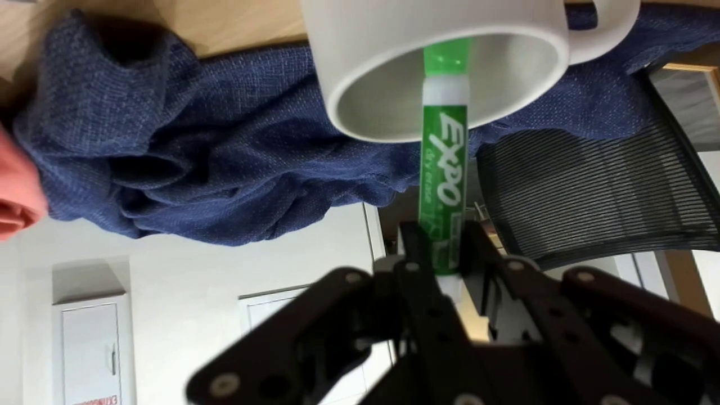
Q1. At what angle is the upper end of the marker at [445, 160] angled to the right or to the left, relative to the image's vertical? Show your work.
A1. Ends: upper [447, 39]; lower [442, 275]
Result: 1° right

